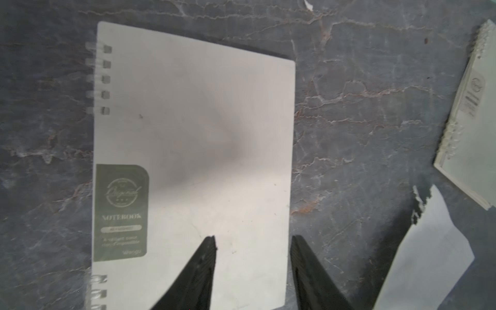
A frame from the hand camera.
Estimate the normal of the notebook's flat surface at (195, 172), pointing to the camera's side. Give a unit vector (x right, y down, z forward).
(0.26, 0.07, -0.96)
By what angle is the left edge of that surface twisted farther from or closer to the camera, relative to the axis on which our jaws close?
16 deg closer
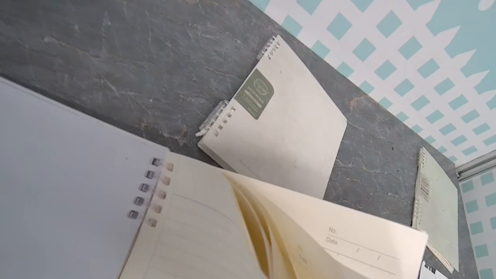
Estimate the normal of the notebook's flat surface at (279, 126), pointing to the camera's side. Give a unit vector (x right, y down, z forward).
(0.47, -0.45, -0.76)
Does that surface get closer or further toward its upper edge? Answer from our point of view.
further
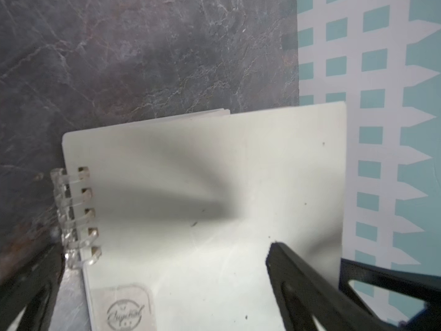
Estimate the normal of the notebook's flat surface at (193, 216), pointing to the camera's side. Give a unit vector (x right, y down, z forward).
(0.42, 0.24, -0.87)
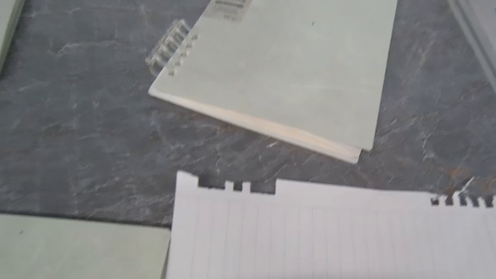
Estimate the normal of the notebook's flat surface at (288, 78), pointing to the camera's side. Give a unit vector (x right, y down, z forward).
(-0.08, -0.68, -0.73)
